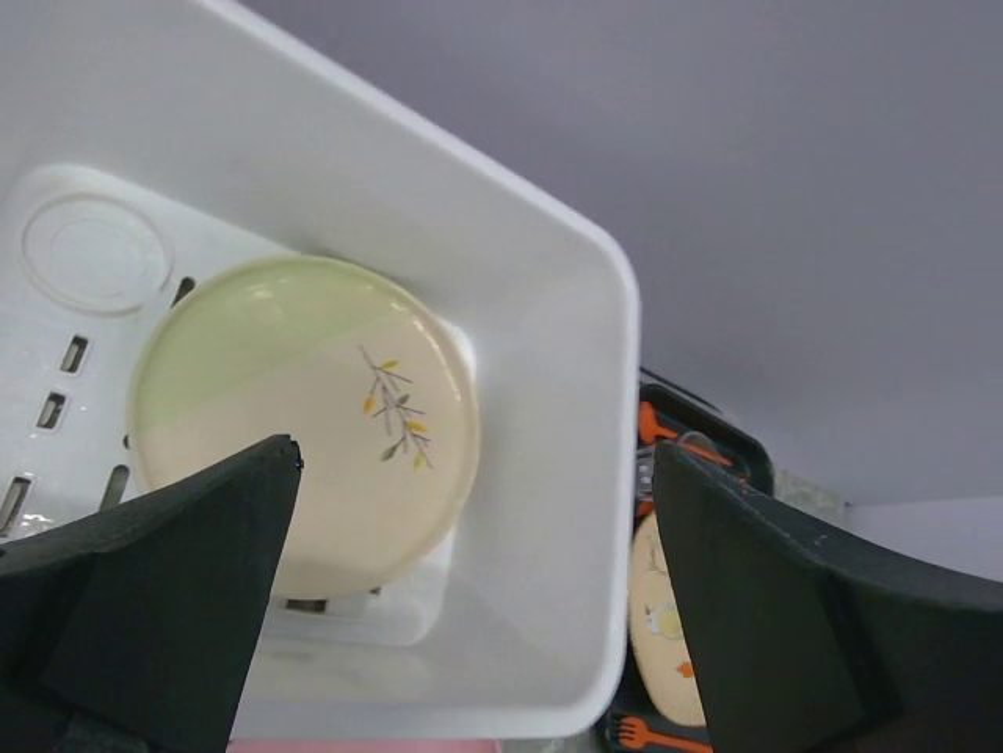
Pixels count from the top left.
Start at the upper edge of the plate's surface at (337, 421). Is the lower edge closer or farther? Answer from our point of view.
closer
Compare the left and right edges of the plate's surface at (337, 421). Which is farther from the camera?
right
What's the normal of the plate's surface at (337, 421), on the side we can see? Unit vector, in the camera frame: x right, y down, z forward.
(0.51, -0.27, -0.82)
